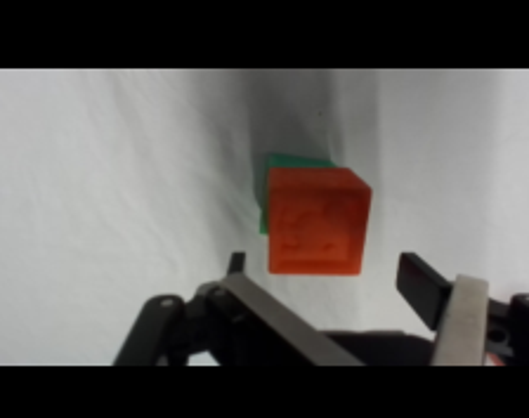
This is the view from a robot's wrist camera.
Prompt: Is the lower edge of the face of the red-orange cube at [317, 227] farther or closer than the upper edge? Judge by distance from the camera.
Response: farther

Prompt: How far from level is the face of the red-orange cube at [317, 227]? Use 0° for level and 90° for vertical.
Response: 4°

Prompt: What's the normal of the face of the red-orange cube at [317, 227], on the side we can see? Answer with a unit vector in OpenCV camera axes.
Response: (-0.02, 0.25, -0.97)

